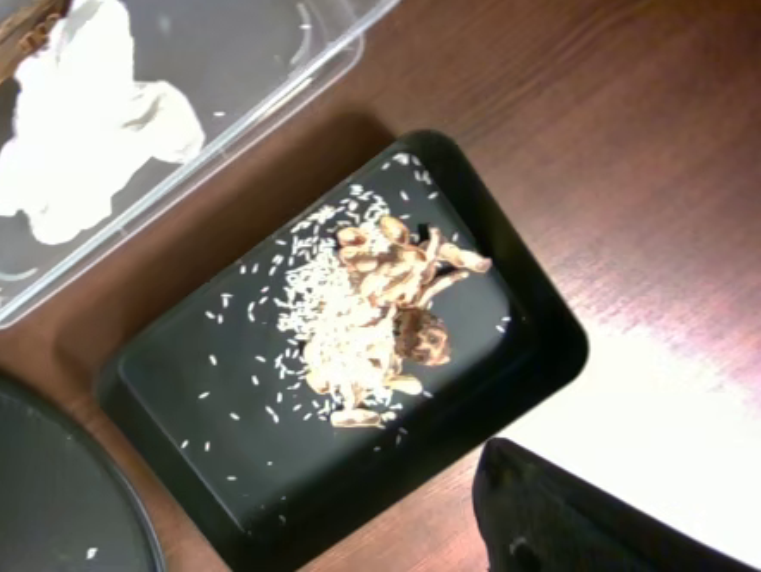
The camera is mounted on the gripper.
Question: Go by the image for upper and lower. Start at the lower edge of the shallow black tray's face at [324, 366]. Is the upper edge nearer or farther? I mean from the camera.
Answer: Nearer.

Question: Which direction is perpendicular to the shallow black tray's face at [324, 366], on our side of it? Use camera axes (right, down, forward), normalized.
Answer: [0.25, 0.13, -0.96]

